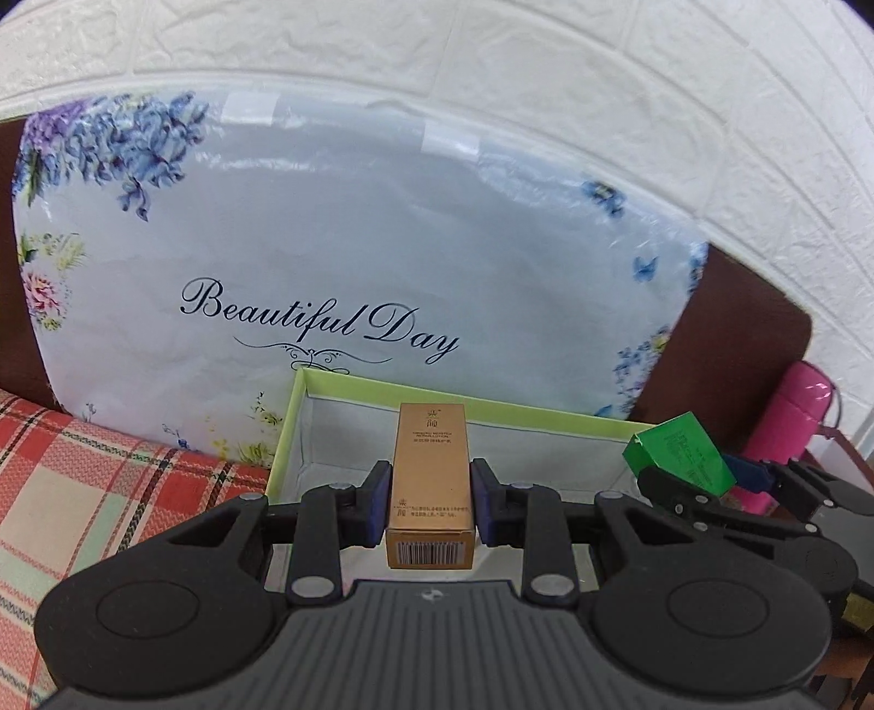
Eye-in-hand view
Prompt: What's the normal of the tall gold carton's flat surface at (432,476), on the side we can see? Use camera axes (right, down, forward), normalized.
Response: (-0.01, -0.86, -0.50)

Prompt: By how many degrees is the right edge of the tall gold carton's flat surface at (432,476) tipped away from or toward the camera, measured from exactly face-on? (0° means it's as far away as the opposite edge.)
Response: 1° toward.

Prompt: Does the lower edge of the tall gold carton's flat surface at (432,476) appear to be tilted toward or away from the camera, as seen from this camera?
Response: Toward.

